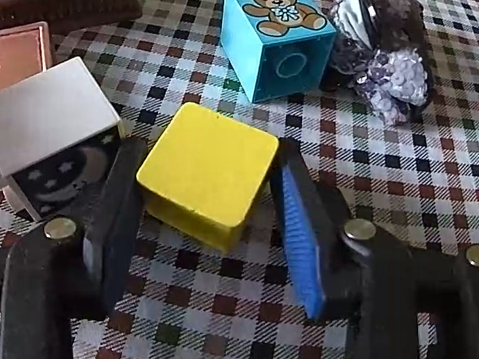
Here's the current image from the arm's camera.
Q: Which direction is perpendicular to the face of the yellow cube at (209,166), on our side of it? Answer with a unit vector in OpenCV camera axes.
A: [0.07, -0.39, -0.92]
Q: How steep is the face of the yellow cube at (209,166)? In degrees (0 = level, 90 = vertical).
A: 6 deg
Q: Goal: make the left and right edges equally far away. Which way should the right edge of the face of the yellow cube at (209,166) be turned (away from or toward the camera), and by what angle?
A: turn it 1 deg toward the camera
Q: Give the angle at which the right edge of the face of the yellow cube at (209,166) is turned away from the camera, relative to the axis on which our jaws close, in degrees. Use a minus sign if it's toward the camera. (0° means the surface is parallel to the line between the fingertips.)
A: 0
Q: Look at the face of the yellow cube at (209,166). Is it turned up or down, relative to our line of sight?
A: up
